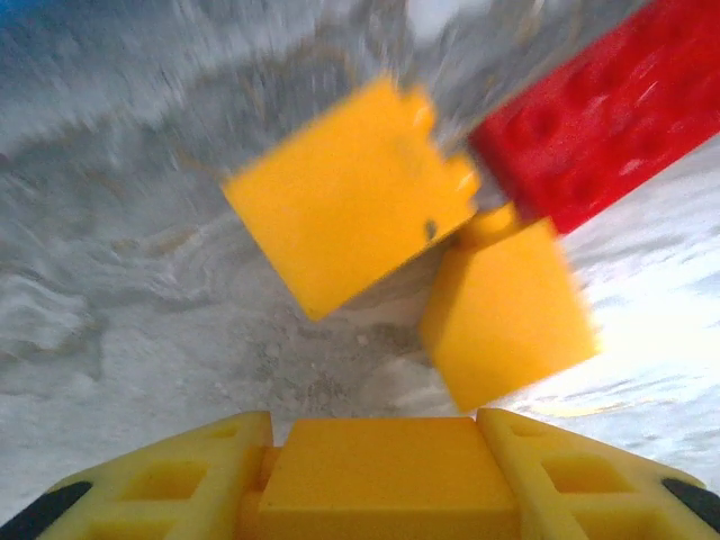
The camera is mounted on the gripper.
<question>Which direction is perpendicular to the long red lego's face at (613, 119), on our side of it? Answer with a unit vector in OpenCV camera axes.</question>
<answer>(-0.03, 0.15, -0.99)</answer>
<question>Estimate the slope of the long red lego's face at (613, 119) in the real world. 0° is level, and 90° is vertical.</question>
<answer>4 deg</answer>
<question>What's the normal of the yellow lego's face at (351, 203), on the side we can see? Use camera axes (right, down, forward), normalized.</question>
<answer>(-0.02, 0.08, -1.00)</answer>
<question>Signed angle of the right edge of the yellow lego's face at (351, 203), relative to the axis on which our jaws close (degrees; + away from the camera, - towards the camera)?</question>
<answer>0</answer>
